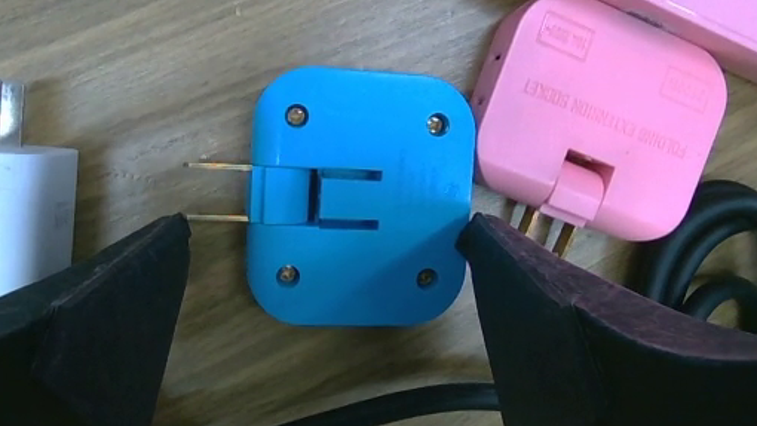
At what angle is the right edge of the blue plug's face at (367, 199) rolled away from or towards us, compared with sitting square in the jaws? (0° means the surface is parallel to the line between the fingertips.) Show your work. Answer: Normal (right, down, forward): (0.15, 0.16, -0.98)
Line between the fingertips: (1.00, -0.01, 0.04)
Result: 6° away
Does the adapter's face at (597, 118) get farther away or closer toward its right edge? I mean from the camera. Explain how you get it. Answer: Normal (right, down, forward): (0.14, 0.17, -0.97)
Result: Farther away
